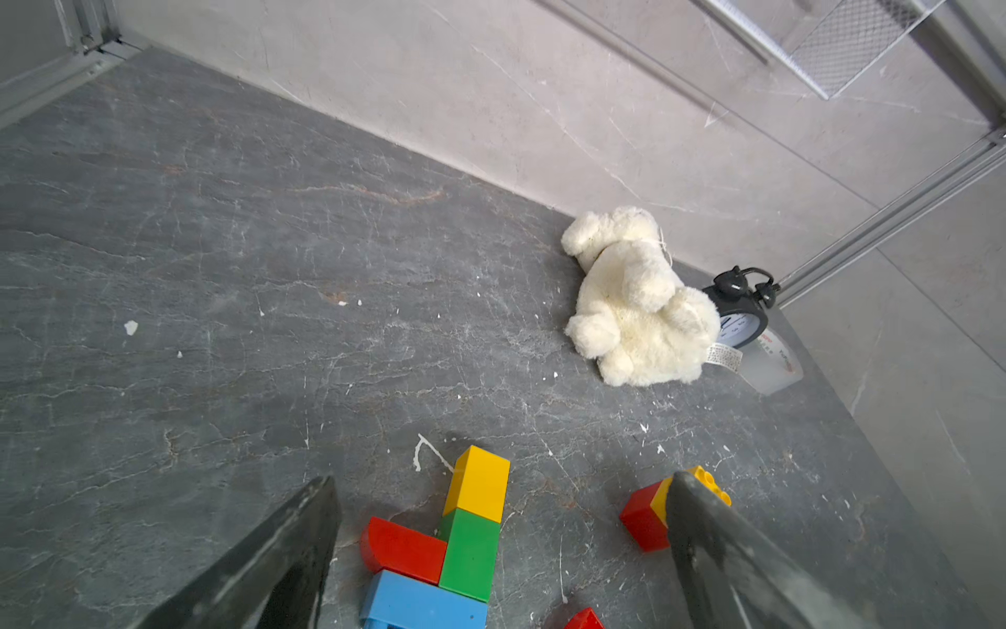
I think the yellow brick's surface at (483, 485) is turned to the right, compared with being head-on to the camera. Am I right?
Yes
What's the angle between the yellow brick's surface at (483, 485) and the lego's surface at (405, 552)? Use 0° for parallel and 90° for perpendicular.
2°
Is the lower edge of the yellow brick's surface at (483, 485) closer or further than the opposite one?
Closer
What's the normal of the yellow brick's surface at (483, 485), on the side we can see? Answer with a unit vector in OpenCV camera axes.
x=0.40, y=-0.57, z=-0.72
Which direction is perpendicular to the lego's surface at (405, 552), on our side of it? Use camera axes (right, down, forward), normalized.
x=0.43, y=-0.58, z=-0.70
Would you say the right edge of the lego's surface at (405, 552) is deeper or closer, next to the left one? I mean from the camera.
Deeper
